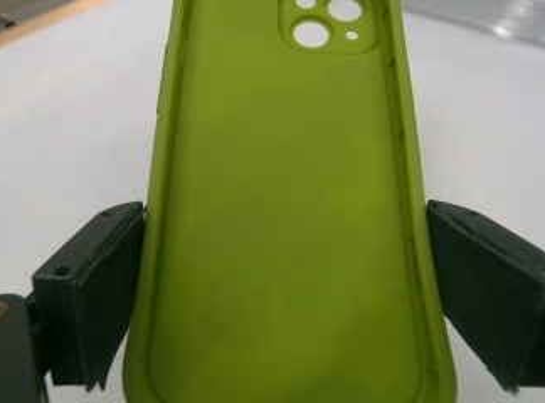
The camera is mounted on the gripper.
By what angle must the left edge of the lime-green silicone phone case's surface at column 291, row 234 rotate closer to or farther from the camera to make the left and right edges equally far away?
Turn it 6 deg farther from the camera.
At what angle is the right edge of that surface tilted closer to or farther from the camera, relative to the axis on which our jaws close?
1 deg closer to the camera.
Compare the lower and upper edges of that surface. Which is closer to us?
The lower edge.
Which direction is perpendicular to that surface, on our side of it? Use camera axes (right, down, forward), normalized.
[0.05, -0.35, -0.93]
